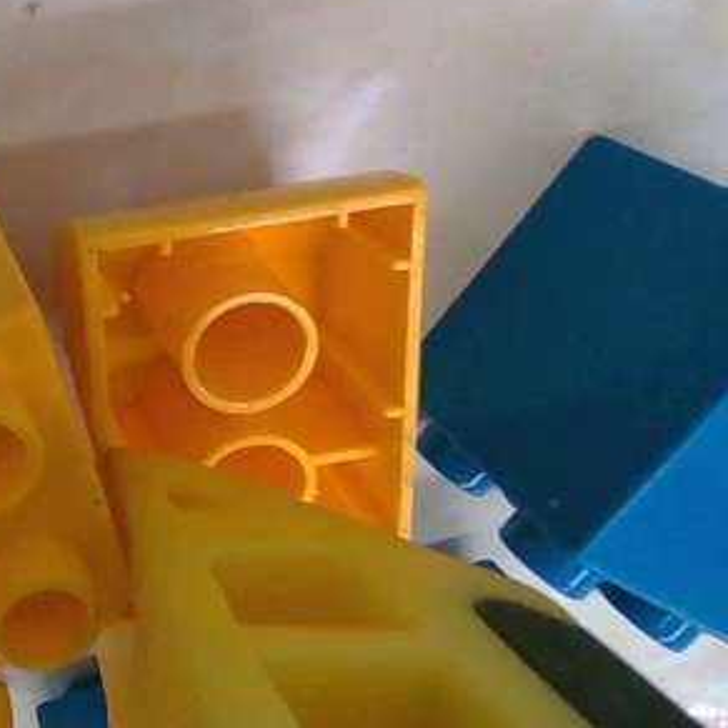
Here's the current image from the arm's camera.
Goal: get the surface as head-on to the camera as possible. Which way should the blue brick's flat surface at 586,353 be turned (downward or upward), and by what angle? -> Turn it 25° down.
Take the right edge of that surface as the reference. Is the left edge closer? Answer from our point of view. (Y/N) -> N
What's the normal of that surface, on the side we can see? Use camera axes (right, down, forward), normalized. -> [-0.64, -0.36, -0.68]
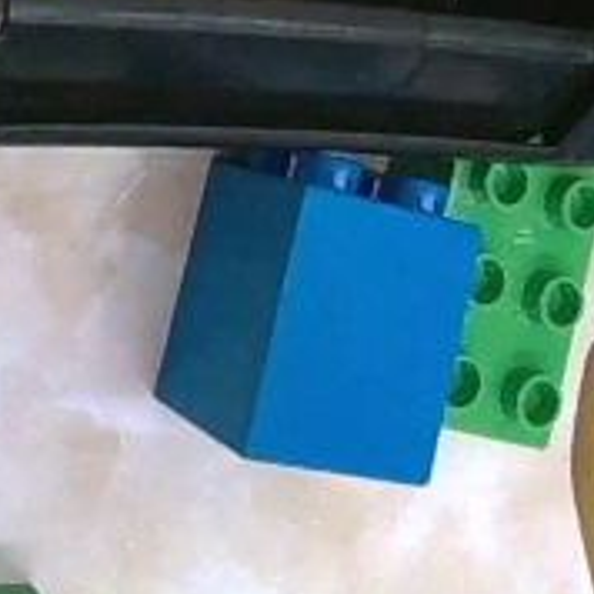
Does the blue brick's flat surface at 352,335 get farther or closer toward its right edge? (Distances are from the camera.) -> Farther.
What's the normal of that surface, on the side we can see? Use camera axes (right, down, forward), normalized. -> [0.47, 0.18, -0.87]
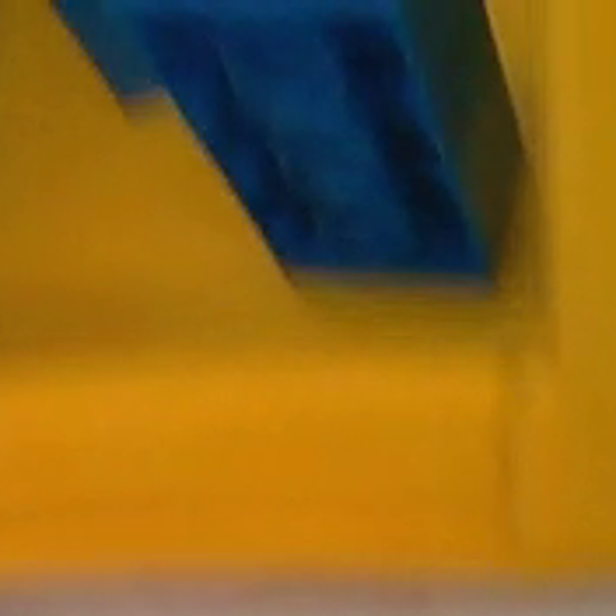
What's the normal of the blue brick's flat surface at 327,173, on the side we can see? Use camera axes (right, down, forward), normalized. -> [-0.13, 0.90, -0.41]
